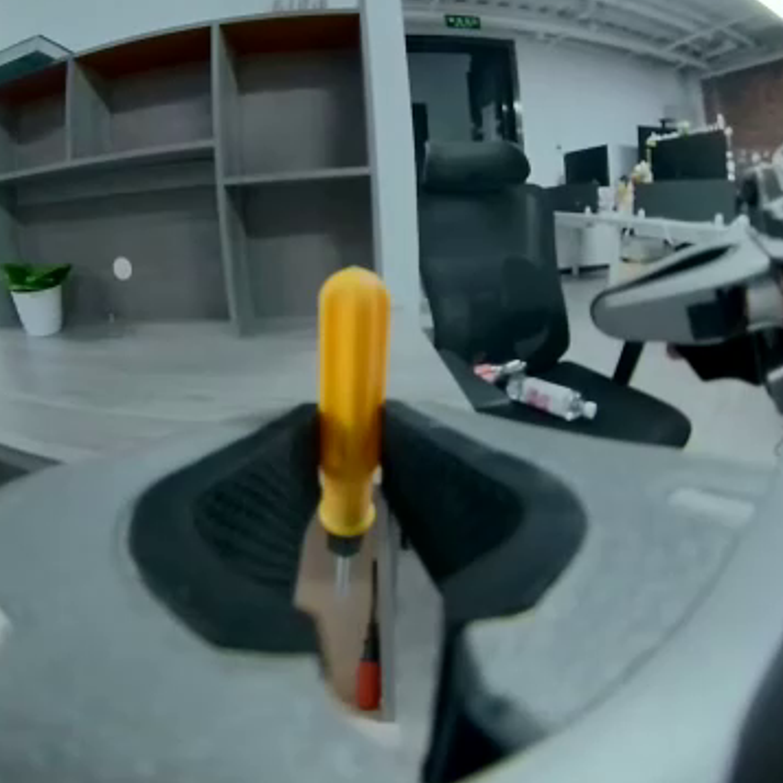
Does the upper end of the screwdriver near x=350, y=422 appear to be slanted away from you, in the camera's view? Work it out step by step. Ends: upper x=356, y=268; lower x=340, y=595
Axis, lower to upper (right, down, forward): x=0.08, y=-0.84, z=-0.54
Result: No.
